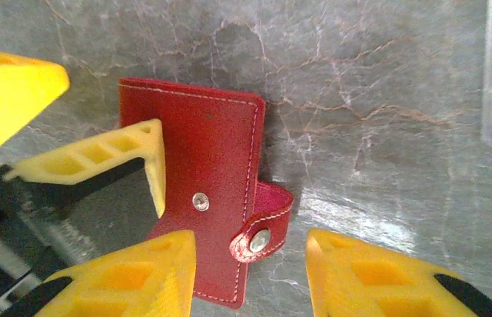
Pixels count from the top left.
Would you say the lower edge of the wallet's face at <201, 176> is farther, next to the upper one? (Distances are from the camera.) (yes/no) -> yes
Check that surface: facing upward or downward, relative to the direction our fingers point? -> upward
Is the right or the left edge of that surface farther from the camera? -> the left edge
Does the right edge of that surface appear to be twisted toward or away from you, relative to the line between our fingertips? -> toward me
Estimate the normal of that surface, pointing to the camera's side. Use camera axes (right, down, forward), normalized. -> x=-0.37, y=0.27, z=-0.89
